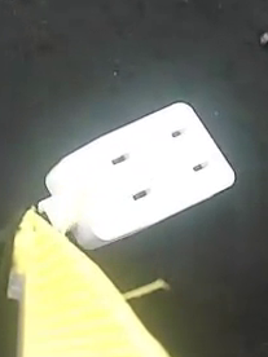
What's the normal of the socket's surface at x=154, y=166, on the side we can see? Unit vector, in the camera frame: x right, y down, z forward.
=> [0.33, -0.35, -0.88]
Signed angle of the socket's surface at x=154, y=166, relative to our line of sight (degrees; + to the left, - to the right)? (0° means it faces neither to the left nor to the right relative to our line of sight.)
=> -22
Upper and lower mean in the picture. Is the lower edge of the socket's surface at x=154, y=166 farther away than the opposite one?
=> nope
